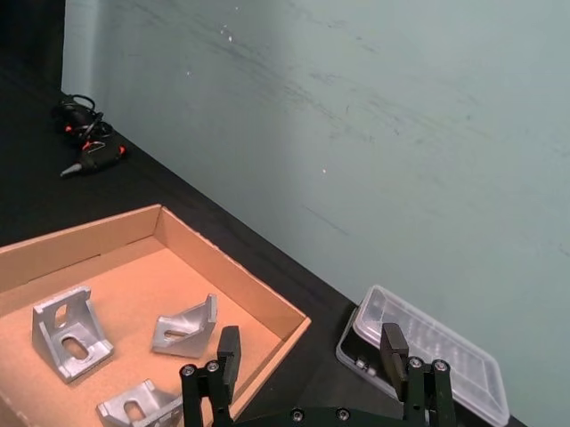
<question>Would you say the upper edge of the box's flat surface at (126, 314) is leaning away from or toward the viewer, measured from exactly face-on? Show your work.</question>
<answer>Normal (right, down, forward): x=0.41, y=-0.80, z=-0.44
Result: away</answer>
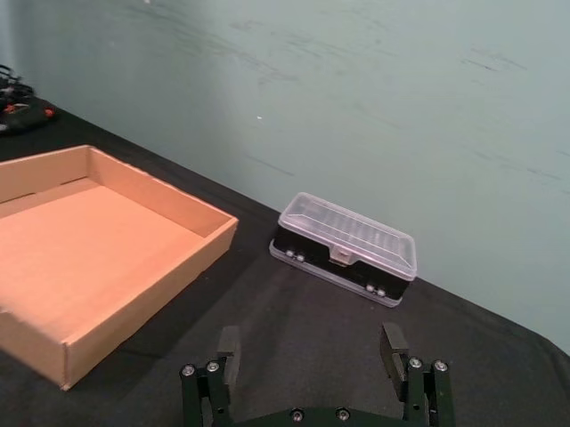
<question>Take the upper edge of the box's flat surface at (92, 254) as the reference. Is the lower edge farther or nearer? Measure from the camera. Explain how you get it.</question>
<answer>Normal (right, down, forward): x=0.31, y=-0.84, z=-0.45
Result: nearer</answer>
